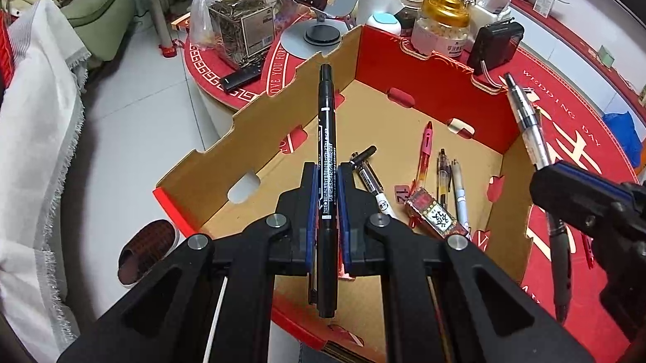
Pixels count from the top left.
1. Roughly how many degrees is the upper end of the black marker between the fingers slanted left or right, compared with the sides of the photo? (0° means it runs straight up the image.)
0 degrees.
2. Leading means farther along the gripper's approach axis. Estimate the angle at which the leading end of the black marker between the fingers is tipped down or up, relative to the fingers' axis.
42 degrees up.
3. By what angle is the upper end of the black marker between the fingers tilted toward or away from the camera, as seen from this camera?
18 degrees away.
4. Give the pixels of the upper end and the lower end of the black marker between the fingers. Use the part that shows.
(326, 64) and (327, 317)
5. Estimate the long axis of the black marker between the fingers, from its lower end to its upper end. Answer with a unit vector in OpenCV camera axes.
(0.00, -0.96, 0.28)
